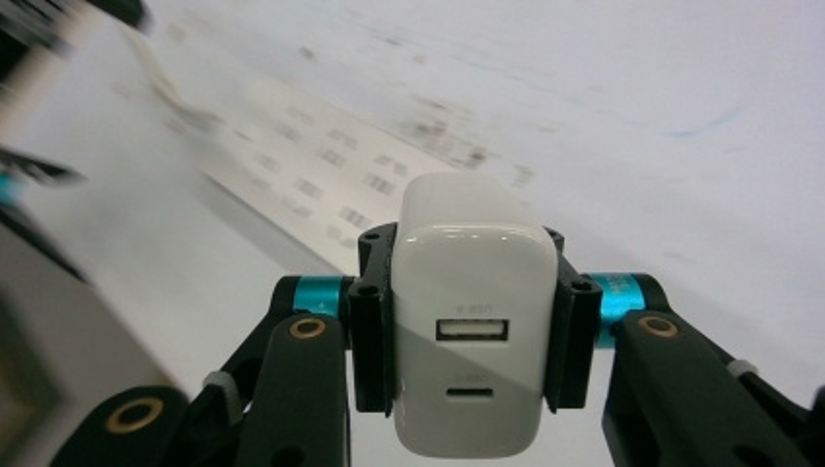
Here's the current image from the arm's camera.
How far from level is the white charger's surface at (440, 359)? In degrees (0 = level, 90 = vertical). 39°
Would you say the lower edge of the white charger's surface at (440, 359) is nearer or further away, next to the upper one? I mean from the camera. further away
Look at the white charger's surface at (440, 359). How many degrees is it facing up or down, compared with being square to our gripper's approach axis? 0°
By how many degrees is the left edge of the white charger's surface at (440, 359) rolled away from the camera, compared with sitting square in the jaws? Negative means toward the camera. 1
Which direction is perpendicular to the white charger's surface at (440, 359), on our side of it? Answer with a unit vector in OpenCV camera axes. (-0.01, 0.31, -0.95)
